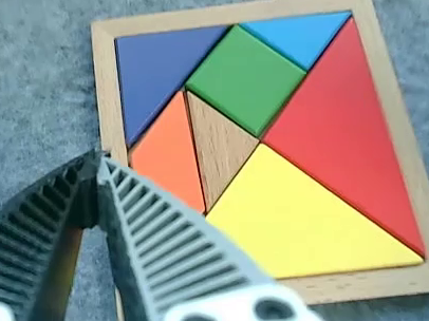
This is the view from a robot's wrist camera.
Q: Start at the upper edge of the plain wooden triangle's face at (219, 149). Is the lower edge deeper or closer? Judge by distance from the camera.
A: Closer.
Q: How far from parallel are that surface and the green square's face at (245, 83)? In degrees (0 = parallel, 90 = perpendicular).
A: 1°.
